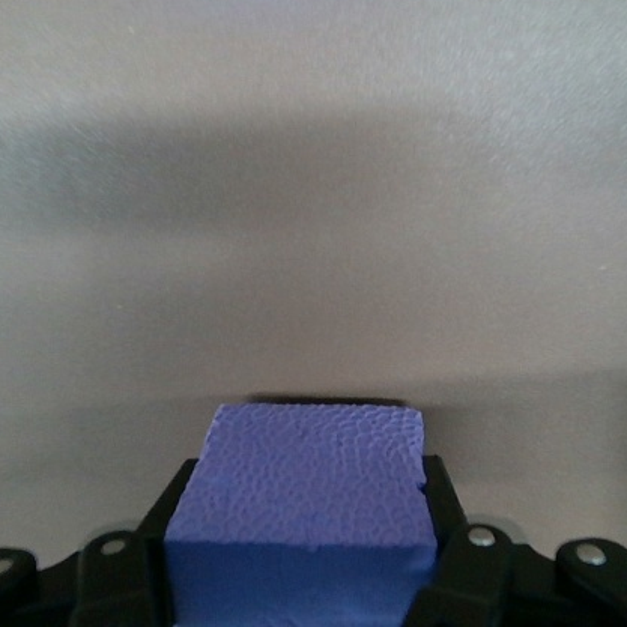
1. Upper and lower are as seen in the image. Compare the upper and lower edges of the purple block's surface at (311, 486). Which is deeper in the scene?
Upper.
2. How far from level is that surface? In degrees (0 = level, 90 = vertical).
87 degrees.
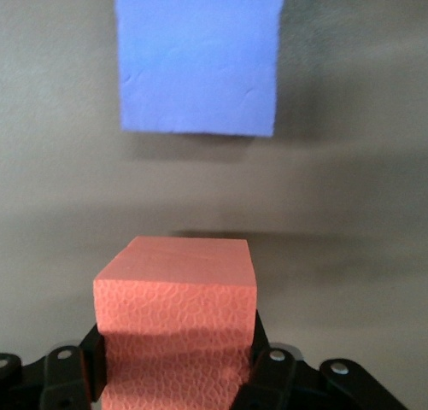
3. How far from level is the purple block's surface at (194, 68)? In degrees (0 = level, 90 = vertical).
2 degrees.
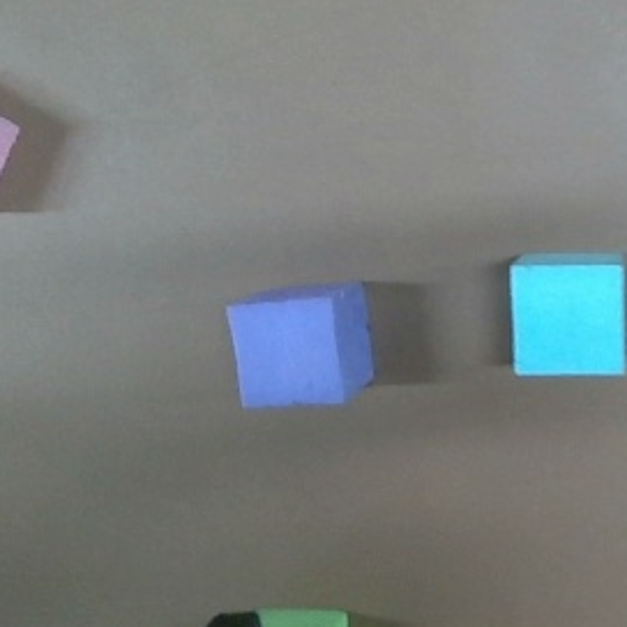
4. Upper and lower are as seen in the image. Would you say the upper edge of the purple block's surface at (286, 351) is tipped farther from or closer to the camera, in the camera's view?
Closer.
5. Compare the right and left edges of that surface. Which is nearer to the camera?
Right.
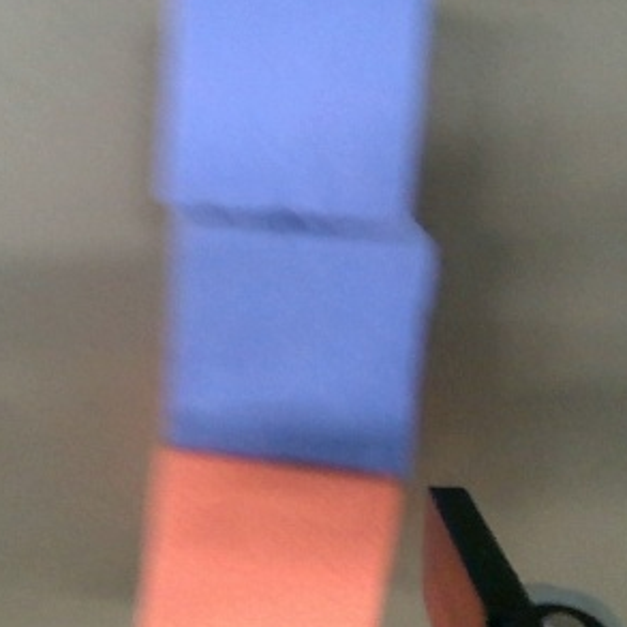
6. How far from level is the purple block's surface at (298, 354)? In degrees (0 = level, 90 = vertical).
4 degrees.
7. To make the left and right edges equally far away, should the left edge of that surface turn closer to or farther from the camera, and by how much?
Turn it closer to the camera by 4 degrees.
